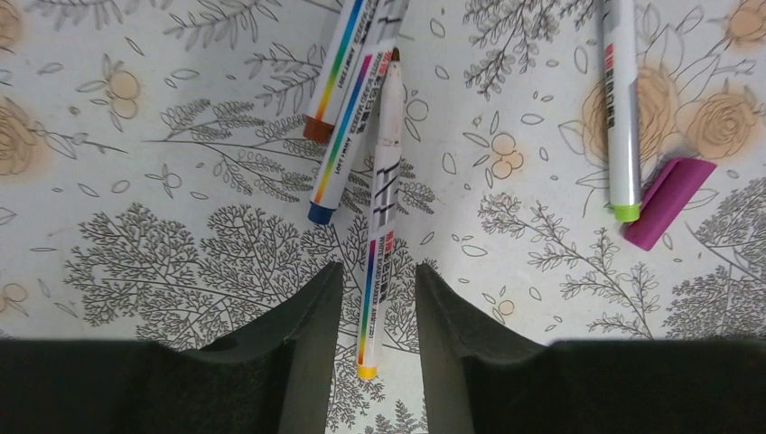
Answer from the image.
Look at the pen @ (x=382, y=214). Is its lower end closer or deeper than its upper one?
Deeper.

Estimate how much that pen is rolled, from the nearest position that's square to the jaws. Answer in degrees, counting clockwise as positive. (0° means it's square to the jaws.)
6

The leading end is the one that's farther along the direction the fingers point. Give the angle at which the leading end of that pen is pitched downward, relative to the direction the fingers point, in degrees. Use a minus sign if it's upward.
-54

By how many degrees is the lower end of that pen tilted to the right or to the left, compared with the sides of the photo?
To the left by 5 deg.

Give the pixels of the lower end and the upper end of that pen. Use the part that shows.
(x=368, y=379) and (x=396, y=48)

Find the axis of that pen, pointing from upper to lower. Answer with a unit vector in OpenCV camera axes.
x=-0.08, y=0.97, z=0.22

